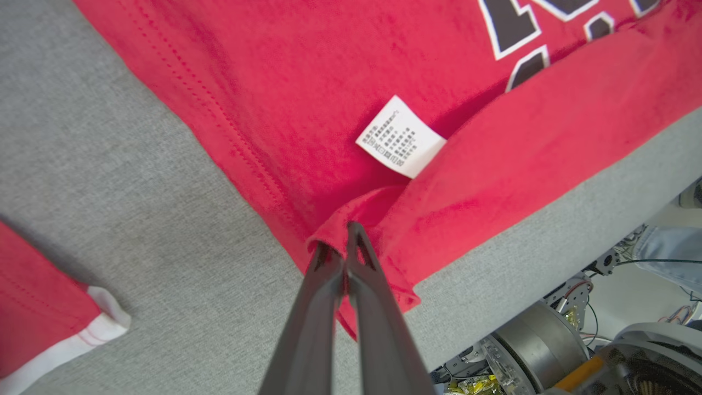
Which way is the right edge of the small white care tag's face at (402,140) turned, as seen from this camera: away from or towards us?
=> Away.
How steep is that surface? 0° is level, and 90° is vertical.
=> 4°.
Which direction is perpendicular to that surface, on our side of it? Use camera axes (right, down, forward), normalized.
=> [0.15, 0.29, -0.95]
